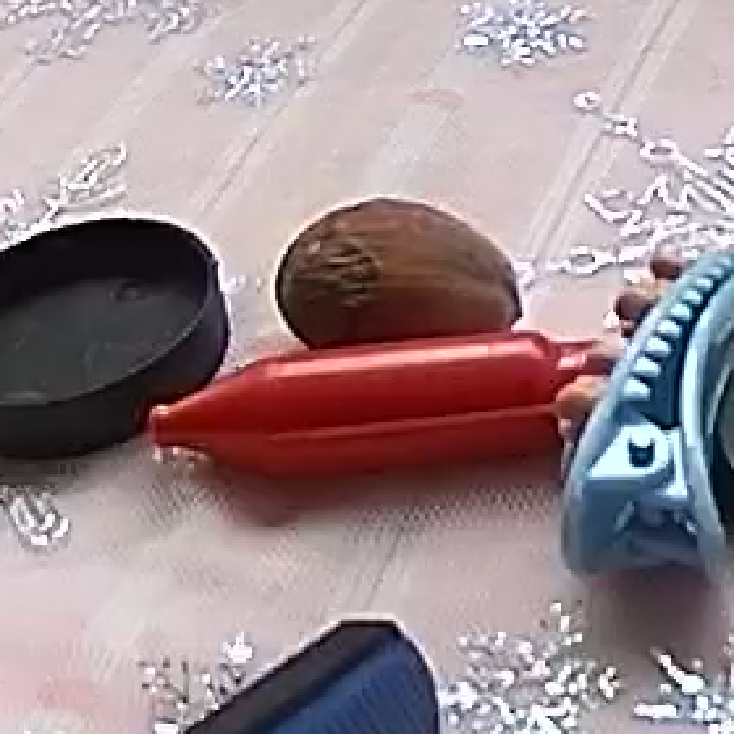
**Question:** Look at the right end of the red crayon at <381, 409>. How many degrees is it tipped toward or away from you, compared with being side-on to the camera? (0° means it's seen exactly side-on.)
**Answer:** Toward by 6°

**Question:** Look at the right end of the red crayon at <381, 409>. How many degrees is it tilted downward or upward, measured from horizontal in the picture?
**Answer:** Up by 7°

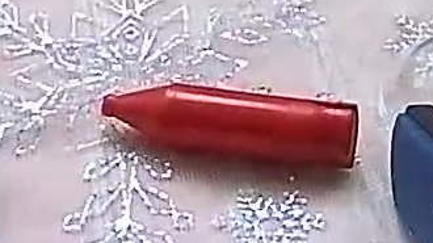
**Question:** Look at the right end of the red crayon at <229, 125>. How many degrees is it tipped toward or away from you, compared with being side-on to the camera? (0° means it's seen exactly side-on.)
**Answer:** Toward by 6°

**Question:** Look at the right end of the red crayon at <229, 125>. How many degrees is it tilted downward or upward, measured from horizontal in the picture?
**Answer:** Down by 7°

